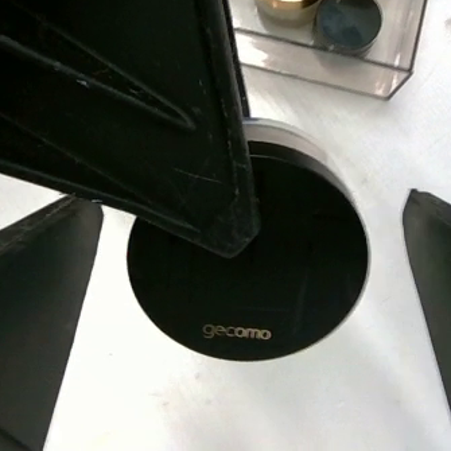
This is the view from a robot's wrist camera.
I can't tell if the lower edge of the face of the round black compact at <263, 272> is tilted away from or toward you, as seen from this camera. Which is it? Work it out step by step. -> Normal (right, down, forward): (0.02, 0.48, -0.88)
Result: Away
